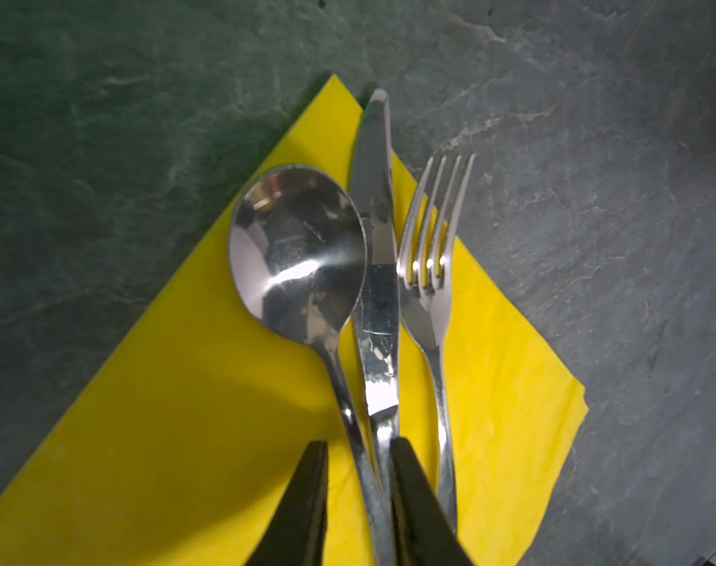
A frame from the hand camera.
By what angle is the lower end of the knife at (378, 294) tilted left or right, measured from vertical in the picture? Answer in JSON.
{"direction": "right", "degrees": 2}
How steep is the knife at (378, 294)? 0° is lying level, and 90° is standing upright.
1°
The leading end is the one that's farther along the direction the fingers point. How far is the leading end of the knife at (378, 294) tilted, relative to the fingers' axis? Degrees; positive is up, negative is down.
75
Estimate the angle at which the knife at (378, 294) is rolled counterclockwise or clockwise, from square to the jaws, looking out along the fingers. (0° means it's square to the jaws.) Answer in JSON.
{"direction": "counterclockwise", "degrees": 4}
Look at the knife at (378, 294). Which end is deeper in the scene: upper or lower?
the lower end
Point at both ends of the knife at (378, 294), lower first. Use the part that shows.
(388, 513) and (369, 89)
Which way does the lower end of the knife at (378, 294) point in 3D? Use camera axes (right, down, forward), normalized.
[0.06, 0.98, 0.21]
